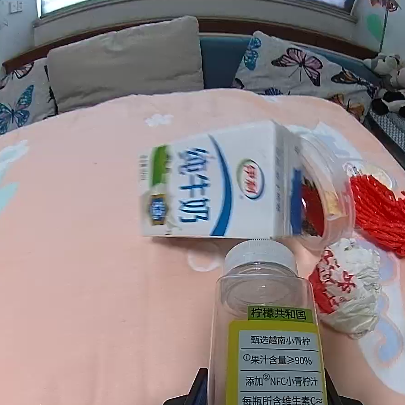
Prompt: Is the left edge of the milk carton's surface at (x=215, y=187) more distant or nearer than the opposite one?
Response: more distant

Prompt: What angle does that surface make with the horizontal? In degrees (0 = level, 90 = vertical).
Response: 65 degrees

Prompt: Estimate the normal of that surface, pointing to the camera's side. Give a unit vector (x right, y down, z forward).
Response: x=-0.58, y=0.12, z=-0.81

